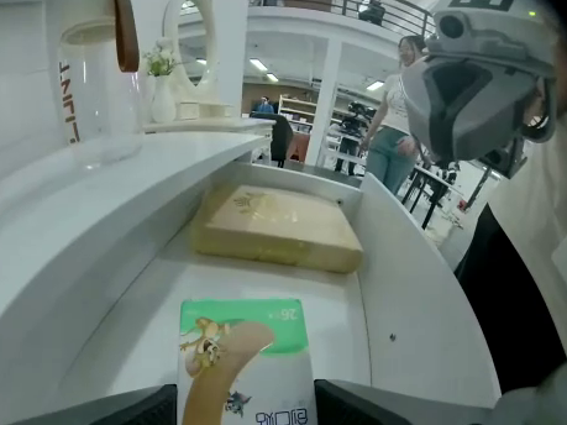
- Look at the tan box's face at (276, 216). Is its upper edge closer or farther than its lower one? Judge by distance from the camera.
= Farther.
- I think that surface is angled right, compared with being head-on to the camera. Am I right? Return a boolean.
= True
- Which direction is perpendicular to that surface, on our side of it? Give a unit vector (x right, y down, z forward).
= (0.22, -0.87, -0.43)
